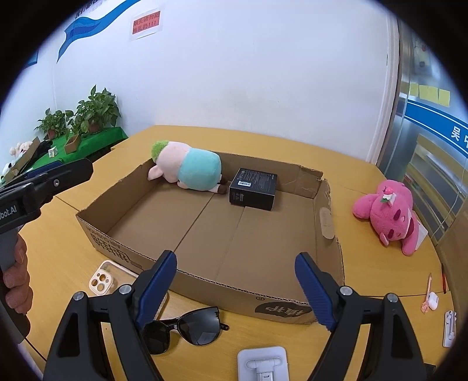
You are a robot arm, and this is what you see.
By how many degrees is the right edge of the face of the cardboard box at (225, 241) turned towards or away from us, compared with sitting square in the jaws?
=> Away by 3°
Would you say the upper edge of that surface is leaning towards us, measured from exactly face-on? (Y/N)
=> N
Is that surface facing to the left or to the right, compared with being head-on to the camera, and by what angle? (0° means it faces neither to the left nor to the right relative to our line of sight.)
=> Right by 2°
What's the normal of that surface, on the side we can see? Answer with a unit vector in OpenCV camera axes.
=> (0.06, -0.81, -0.58)
